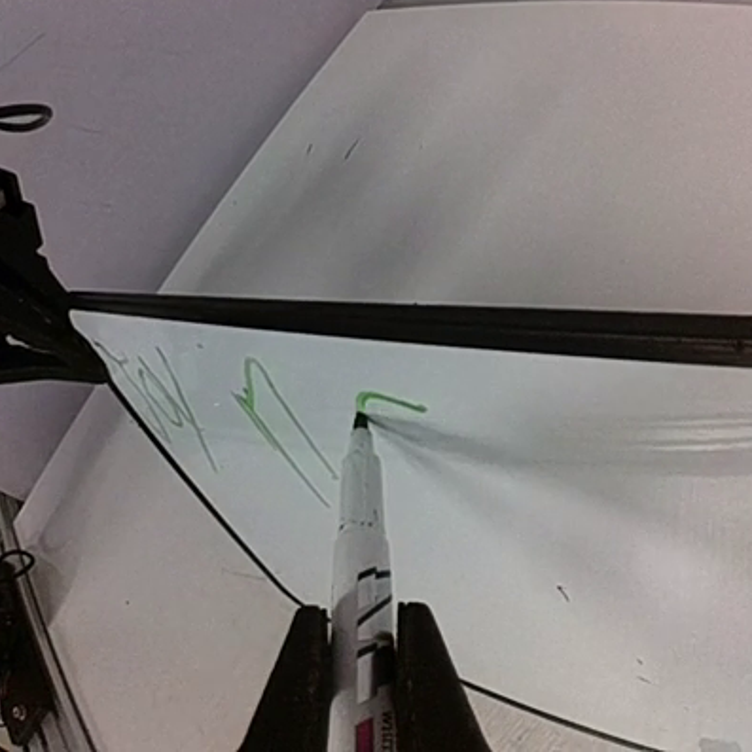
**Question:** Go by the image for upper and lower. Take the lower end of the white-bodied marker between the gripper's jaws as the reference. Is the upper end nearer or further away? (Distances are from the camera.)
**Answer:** Further away.

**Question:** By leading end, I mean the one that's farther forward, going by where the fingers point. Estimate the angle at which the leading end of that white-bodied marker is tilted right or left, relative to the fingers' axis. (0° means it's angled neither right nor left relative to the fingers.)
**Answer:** 0 degrees.

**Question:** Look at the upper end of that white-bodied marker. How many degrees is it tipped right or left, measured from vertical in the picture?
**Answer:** 0 degrees.

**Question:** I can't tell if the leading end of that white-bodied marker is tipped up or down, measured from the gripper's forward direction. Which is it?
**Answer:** Down.

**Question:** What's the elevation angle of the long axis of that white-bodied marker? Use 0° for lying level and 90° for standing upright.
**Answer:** 27 degrees.

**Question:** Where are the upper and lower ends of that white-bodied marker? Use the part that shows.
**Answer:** column 361, row 413 and column 360, row 751

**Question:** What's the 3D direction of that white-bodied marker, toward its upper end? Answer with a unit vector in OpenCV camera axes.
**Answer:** x=-0.02, y=-0.42, z=0.91

